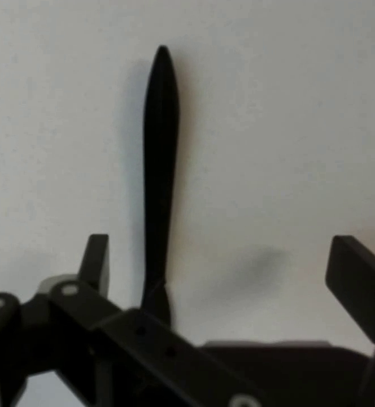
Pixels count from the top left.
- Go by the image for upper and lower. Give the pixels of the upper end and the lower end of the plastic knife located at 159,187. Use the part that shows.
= 164,45 and 153,325
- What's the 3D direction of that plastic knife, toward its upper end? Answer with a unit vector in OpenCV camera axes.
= x=0.07, y=-0.90, z=-0.43
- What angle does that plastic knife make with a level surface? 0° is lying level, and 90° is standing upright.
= 2°
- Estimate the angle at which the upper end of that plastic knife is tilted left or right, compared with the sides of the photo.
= right by 2°
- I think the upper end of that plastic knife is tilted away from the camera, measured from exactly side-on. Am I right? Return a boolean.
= false
